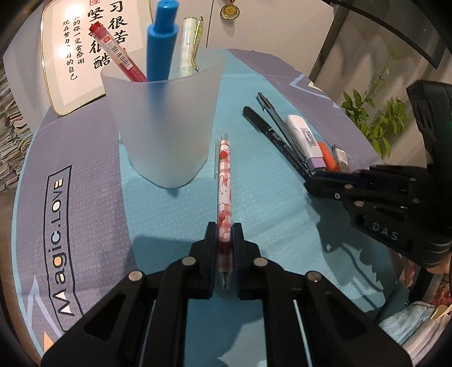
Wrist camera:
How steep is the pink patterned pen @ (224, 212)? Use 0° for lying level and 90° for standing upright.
0°
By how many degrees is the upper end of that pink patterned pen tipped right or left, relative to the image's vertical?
1° left
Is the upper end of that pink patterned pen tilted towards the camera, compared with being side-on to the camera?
No
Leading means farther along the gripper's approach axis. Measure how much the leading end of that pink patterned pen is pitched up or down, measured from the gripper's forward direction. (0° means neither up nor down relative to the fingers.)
45° up
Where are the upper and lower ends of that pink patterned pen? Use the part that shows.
(224, 134) and (225, 289)
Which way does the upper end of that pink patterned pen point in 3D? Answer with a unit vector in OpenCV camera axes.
[-0.01, -0.86, 0.50]
